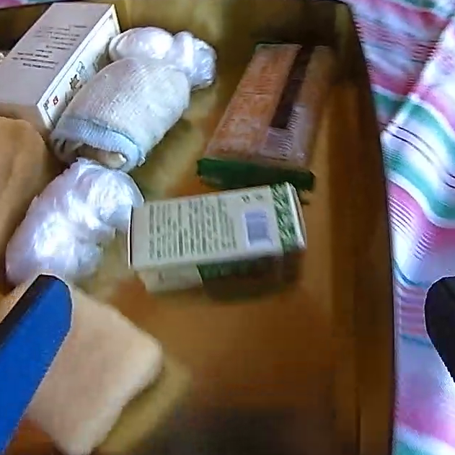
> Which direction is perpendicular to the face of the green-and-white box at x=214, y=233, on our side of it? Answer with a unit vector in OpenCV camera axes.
x=-0.11, y=-0.41, z=-0.90
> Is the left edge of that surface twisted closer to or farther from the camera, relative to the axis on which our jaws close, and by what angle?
Farther by 5 deg
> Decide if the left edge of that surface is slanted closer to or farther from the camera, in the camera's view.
Farther
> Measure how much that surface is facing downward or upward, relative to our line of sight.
Up by 24 deg
